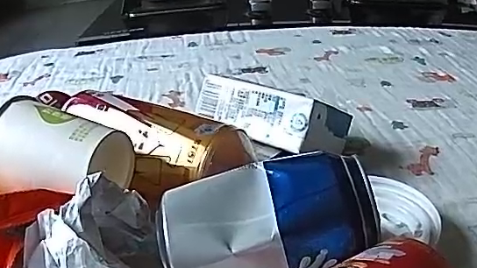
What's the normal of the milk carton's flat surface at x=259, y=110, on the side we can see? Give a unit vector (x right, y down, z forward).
[-0.59, -0.12, -0.80]

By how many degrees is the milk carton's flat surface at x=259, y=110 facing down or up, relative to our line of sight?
up by 11°

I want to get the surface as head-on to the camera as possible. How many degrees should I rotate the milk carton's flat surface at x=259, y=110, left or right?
turn it right by 34°

